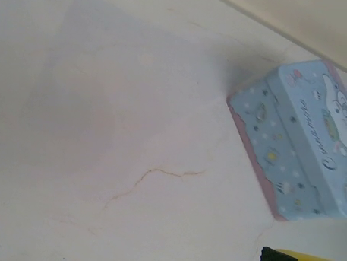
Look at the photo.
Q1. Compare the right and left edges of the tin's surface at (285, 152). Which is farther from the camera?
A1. Left

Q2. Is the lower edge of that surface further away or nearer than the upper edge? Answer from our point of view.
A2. Further away

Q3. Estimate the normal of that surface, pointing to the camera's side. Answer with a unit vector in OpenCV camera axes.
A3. (-0.76, 0.18, -0.62)

